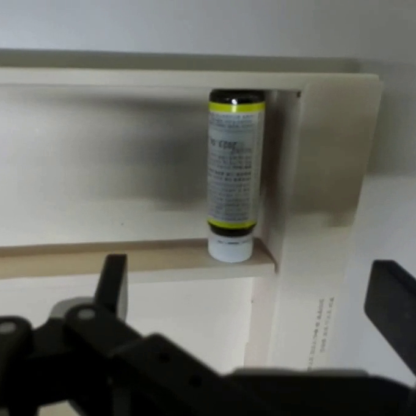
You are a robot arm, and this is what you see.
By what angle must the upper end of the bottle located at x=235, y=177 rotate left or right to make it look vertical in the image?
Turn it left by 4°.
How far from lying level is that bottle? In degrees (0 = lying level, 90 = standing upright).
3°.
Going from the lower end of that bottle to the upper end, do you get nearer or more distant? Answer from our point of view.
Nearer.
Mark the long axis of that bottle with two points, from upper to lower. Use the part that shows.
x=242, y=89 and x=229, y=262
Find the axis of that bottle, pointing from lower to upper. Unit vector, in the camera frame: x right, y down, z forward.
[0.04, -0.92, -0.39]
